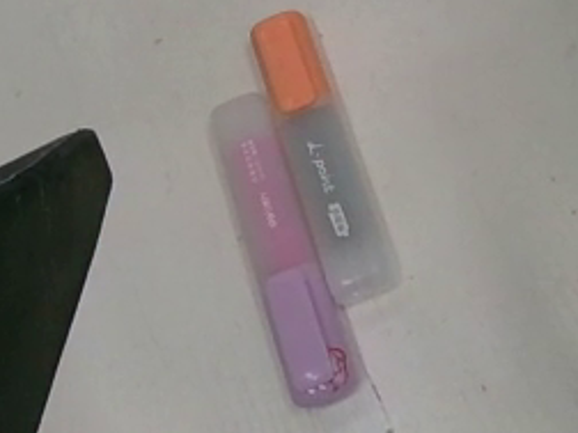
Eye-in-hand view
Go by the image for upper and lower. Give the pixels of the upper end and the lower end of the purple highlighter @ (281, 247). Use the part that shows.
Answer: (234, 99) and (331, 403)
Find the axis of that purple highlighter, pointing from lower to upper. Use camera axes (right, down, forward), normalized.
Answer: x=-0.29, y=-0.87, z=0.39
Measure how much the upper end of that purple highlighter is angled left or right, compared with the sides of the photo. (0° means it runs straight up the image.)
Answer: 18 degrees left
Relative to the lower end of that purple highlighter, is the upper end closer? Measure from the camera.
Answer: no
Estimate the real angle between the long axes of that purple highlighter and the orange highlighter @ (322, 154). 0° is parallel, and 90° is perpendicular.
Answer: 8 degrees
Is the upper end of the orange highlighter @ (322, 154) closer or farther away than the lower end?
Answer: farther away
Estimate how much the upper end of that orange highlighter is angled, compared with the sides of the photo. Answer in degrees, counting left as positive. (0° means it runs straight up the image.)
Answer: 20
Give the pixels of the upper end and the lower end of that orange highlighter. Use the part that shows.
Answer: (273, 15) and (372, 295)
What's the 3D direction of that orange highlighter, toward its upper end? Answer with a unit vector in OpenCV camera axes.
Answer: x=-0.31, y=-0.91, z=0.26
